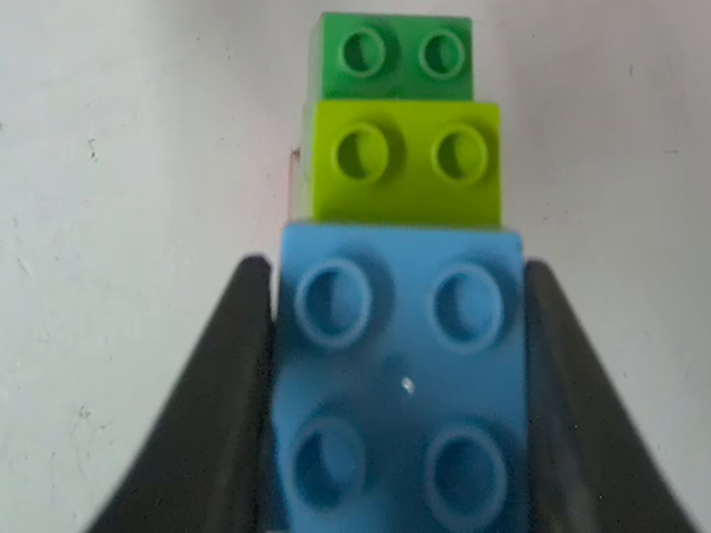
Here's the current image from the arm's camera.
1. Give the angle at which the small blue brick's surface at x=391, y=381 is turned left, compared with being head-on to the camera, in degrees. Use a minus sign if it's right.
0
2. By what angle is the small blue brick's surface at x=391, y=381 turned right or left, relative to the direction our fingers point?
0°.
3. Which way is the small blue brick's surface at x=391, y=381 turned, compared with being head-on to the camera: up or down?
Down.
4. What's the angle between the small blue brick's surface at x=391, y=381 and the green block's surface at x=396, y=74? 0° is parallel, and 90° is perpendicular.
10°.
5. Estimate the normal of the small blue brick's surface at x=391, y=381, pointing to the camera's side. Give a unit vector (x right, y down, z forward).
x=-0.05, y=0.13, z=-0.99
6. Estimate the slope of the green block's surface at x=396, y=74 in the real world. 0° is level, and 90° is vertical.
8°.
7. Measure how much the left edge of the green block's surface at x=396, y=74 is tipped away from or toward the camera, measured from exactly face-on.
Toward the camera by 6°.
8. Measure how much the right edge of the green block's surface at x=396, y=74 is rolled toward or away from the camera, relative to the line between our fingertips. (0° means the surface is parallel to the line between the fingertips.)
Away from the camera by 5°.
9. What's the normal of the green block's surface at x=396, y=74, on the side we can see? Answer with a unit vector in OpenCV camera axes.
x=0.05, y=0.28, z=-0.96
